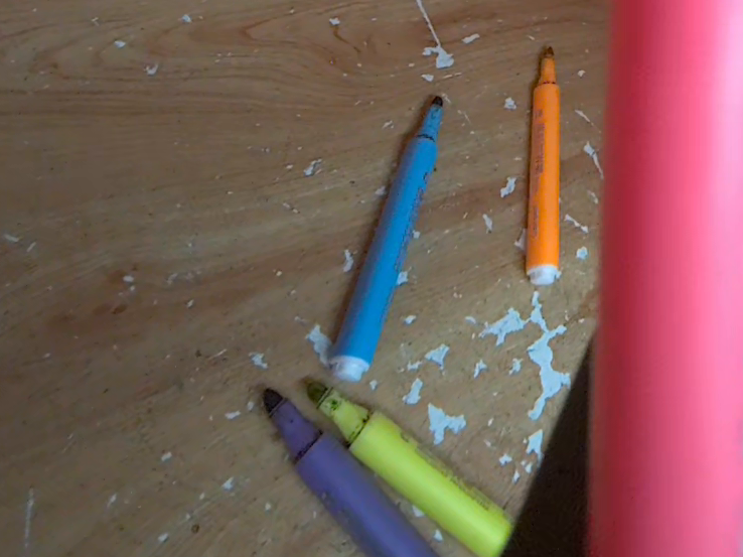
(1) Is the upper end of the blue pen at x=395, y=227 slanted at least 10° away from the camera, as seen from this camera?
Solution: Yep
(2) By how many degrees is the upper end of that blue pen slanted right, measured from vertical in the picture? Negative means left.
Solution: 19
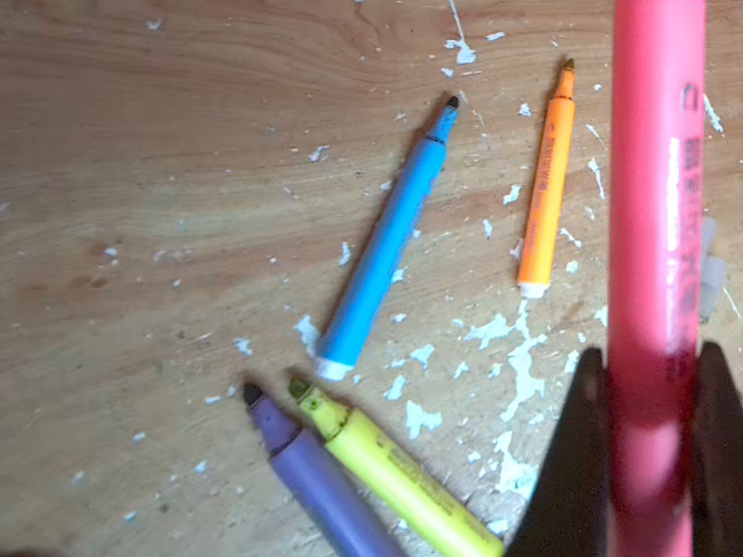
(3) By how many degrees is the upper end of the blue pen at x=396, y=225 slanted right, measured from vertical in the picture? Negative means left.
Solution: 24
